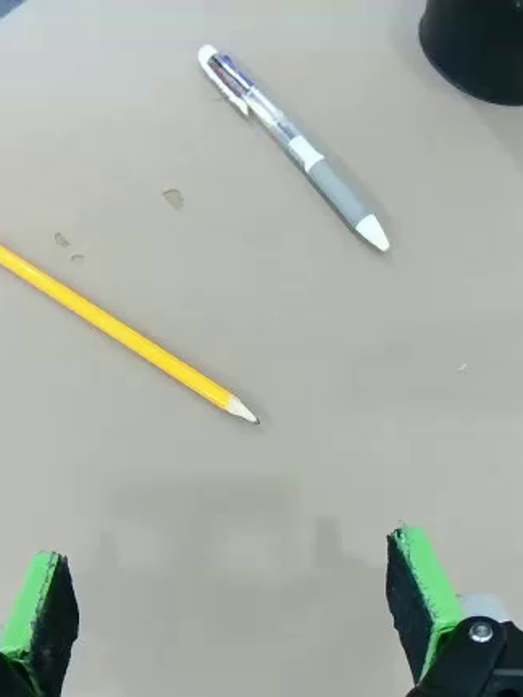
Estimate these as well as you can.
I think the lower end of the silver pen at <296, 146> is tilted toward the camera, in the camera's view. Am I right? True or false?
True.
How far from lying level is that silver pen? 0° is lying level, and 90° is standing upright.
0°.
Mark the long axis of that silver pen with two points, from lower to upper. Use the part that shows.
<387, 250> and <200, 49>
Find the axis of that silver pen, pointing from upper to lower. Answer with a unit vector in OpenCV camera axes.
[0.59, 0.79, -0.18]
